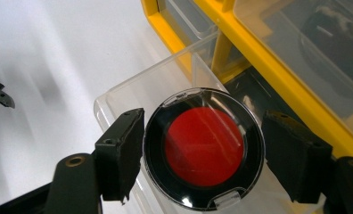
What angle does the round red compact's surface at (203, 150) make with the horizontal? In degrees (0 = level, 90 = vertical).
4 deg.

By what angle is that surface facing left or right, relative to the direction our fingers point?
1 deg left.

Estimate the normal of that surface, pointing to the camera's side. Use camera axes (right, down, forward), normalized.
[-0.04, -0.28, -0.96]

